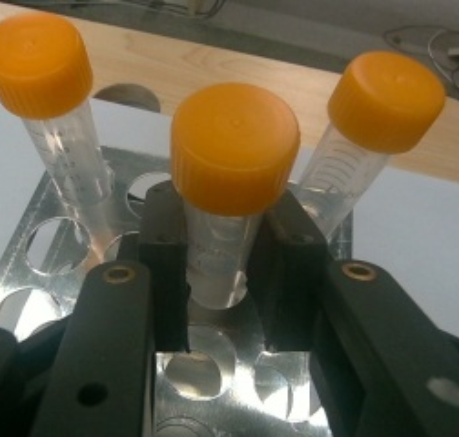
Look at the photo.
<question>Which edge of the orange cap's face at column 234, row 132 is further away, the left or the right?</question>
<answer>Right</answer>
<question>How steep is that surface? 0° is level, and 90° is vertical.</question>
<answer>1 degree</answer>
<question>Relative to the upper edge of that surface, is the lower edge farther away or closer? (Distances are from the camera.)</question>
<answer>Closer</answer>
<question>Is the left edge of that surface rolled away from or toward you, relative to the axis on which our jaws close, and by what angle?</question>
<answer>Toward by 2 degrees</answer>
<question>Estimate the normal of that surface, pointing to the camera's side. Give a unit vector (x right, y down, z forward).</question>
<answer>(0.13, -0.50, -0.85)</answer>
